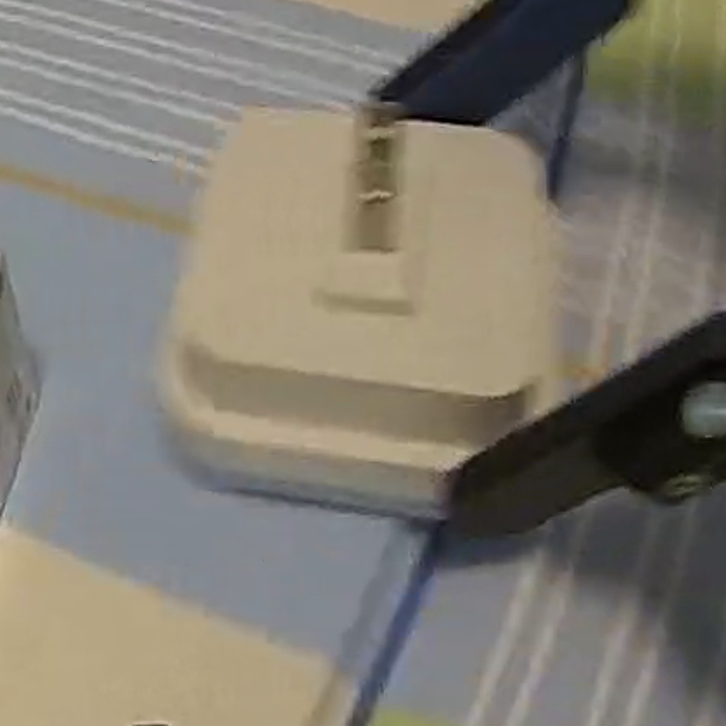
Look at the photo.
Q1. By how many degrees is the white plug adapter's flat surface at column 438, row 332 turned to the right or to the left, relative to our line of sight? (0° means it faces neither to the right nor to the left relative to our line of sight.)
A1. 5 degrees right

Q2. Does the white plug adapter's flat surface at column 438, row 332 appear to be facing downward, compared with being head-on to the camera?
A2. no

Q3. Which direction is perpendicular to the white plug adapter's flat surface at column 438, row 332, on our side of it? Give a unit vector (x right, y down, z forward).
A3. x=0.03, y=-0.56, z=-0.83

